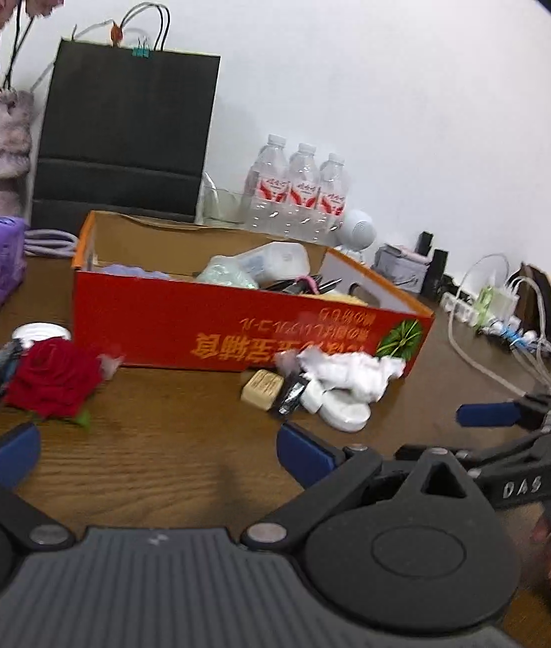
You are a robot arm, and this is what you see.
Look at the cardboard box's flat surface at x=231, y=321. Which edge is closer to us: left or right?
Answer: The left edge
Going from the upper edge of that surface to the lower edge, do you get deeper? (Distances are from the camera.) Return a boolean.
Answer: True
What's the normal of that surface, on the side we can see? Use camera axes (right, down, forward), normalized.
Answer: [0.36, 0.49, -0.79]
